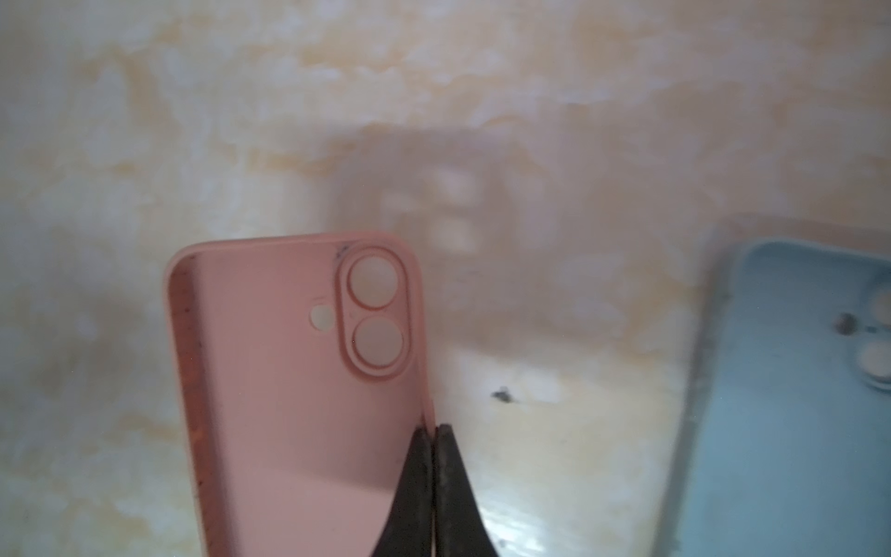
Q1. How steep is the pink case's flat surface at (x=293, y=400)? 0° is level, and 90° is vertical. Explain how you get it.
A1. Normal (right, down, forward): x=-0.03, y=0.12, z=-0.99
Up: x=-0.13, y=0.02, z=-0.99
Result: 8 deg

